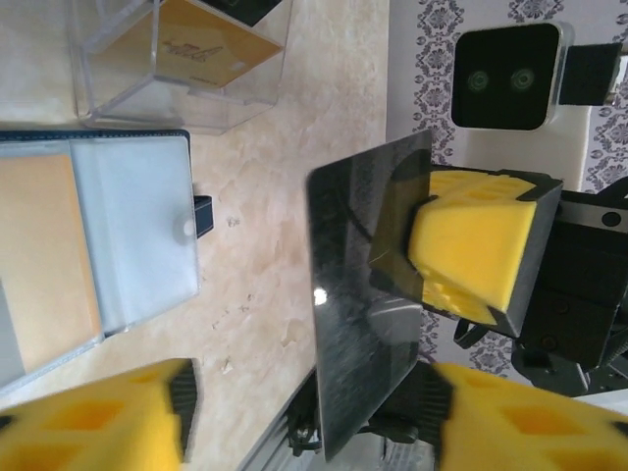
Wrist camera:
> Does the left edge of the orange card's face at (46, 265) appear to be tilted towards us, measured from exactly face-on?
Yes.
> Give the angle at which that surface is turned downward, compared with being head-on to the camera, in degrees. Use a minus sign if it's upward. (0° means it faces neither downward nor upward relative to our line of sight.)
9
